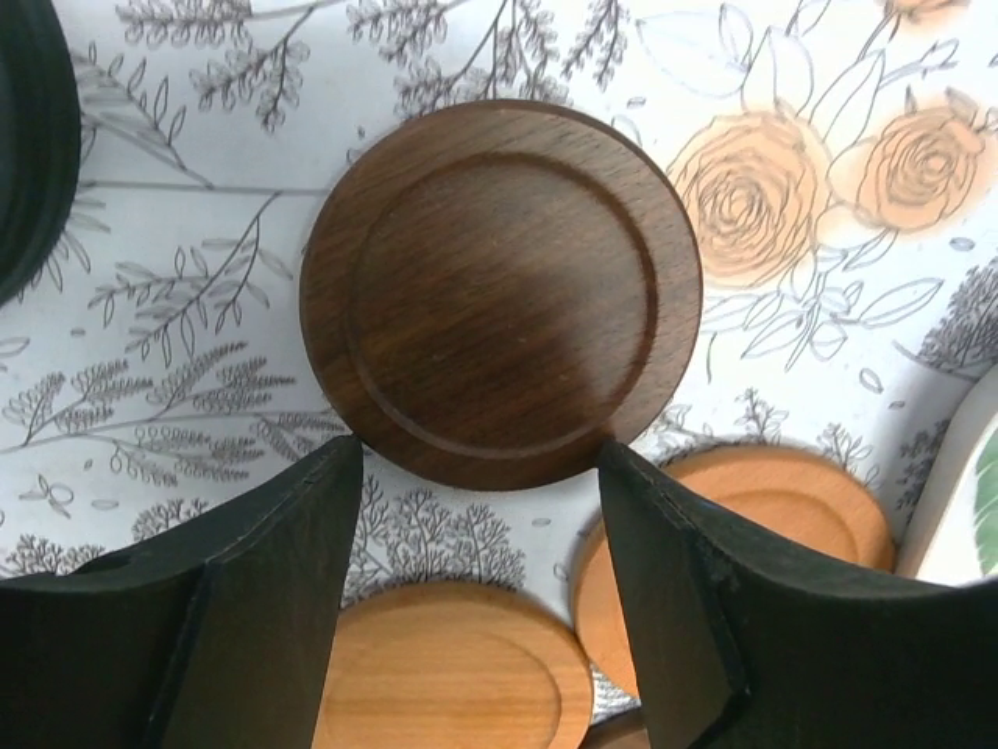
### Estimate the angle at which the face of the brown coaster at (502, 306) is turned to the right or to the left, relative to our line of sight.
right by 5°

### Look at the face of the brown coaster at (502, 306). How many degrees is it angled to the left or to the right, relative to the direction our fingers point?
right by 5°

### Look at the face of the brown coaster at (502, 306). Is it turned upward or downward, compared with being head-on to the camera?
down

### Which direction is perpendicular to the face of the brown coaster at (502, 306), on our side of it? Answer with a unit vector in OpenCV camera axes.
(0.08, 0.34, -0.94)

